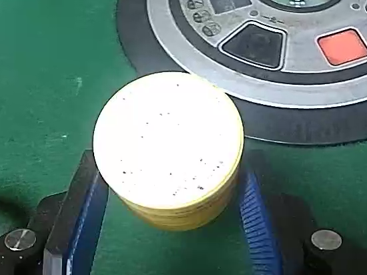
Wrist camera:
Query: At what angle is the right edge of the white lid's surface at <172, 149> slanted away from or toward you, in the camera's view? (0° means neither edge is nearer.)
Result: 8° toward.
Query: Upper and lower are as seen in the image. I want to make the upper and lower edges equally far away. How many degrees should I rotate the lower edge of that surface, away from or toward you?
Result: Turn it 23° away from me.
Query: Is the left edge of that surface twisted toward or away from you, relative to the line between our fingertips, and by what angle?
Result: 8° away.
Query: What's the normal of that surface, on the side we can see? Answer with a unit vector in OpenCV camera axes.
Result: (-0.10, -0.41, -0.91)
